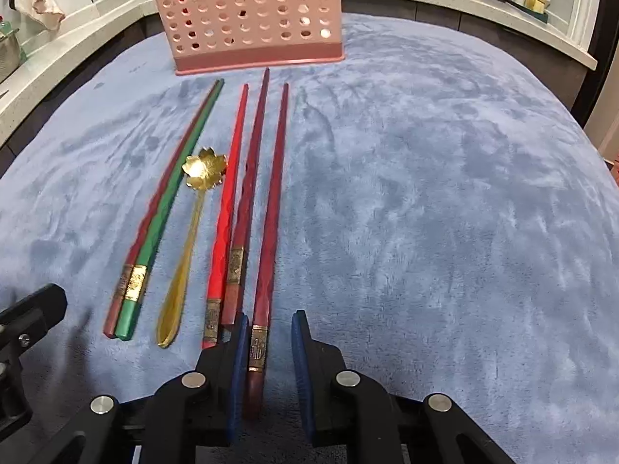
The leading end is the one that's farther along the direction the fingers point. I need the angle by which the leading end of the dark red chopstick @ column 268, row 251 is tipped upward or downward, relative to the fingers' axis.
43 degrees upward
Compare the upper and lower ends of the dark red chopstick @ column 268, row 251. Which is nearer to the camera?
the lower end
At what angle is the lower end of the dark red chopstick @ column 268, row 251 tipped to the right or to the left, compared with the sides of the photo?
6 degrees to the left
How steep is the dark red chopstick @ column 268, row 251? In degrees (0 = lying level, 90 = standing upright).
1 degree
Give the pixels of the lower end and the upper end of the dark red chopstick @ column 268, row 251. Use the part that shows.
column 251, row 419 and column 286, row 83
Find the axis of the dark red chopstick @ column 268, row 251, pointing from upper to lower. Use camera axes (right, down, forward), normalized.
(-0.01, 0.81, -0.58)
